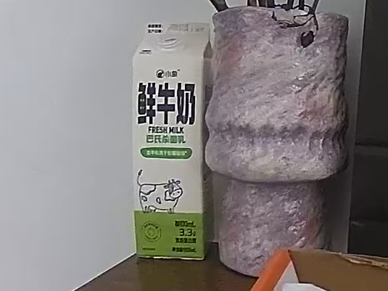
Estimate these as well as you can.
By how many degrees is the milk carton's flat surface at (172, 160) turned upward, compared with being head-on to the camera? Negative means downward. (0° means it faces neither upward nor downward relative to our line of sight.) -8
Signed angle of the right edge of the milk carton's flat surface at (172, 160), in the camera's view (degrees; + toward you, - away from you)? 14
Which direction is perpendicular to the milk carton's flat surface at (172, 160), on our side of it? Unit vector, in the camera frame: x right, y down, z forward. x=-0.20, y=0.11, z=-0.97
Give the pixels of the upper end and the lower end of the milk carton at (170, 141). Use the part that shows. (172, 22) and (174, 259)
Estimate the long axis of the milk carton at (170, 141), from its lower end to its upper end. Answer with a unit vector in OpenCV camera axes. x=-0.01, y=-0.99, z=-0.11
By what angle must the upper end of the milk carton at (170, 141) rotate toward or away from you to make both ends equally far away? turn it away from me by 6°
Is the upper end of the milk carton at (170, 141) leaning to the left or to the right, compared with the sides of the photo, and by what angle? 0°
